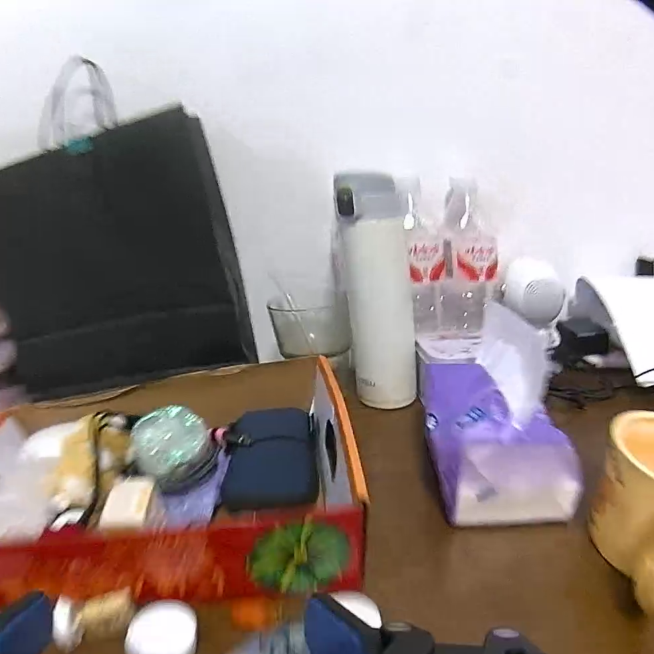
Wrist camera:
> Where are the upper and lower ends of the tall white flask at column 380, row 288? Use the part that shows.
column 365, row 171 and column 386, row 408
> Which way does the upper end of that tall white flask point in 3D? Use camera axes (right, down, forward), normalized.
(-0.09, -0.95, -0.31)
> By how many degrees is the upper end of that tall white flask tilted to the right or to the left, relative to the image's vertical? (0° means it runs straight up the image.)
5° left
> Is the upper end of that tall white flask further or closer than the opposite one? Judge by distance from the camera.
Closer
